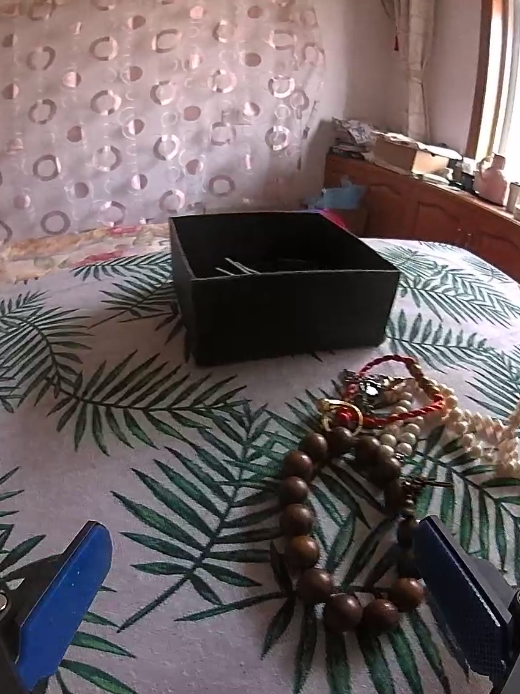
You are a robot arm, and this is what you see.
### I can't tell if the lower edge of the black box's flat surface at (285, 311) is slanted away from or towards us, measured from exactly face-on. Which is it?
away from us

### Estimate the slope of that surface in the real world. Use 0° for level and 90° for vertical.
90 degrees

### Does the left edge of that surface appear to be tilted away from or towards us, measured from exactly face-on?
towards us

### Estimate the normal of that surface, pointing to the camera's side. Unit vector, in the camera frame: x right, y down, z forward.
x=0.29, y=0.57, z=-0.77

